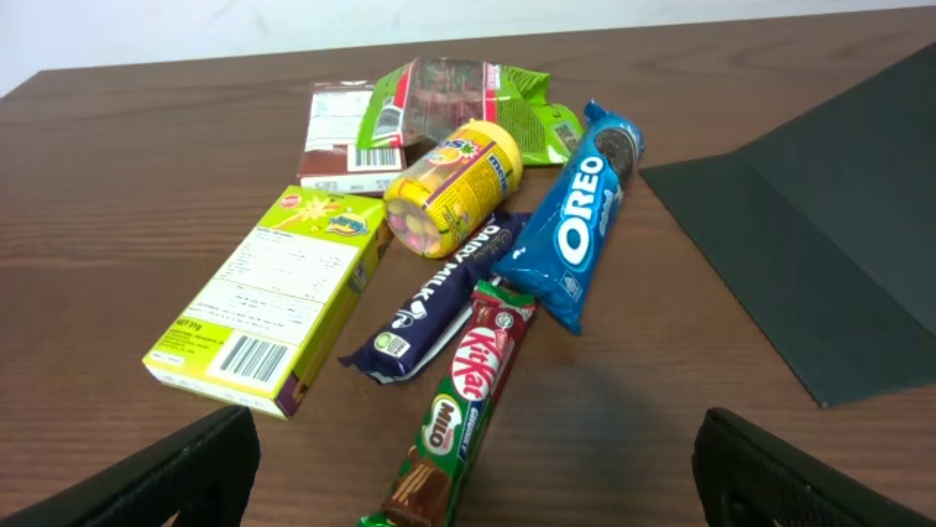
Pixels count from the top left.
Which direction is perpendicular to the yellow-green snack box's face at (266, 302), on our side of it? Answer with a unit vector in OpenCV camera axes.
(0.01, -0.67, -0.74)

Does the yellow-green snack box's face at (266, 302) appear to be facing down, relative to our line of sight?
no

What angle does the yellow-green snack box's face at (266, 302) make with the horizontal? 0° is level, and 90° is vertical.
5°

